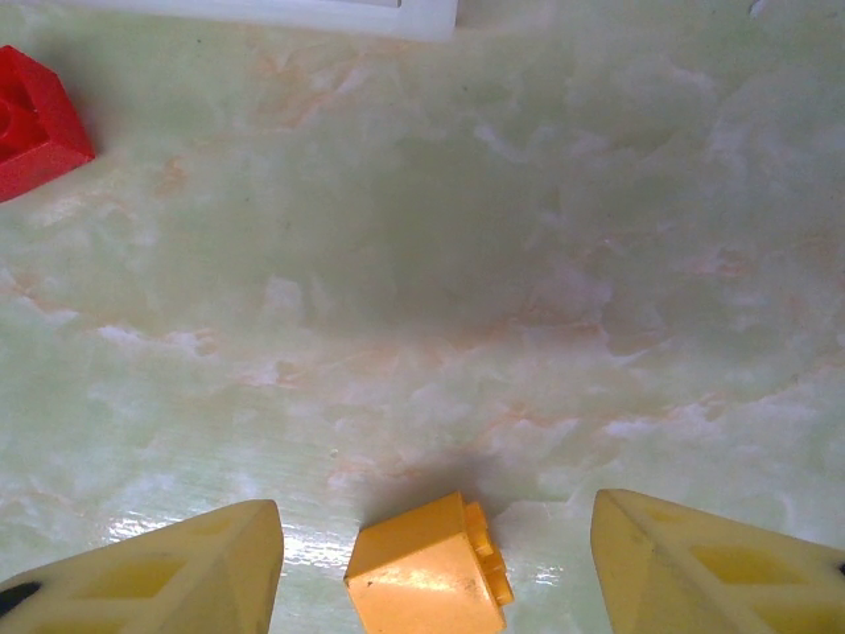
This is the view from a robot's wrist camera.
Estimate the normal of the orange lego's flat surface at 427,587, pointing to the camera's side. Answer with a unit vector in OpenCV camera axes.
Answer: [-0.04, 0.05, -1.00]
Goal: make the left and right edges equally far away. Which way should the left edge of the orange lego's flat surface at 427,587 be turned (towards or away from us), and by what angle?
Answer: turn it 2° towards us
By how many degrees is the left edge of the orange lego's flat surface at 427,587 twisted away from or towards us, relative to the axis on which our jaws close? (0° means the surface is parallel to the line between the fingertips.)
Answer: 1° away
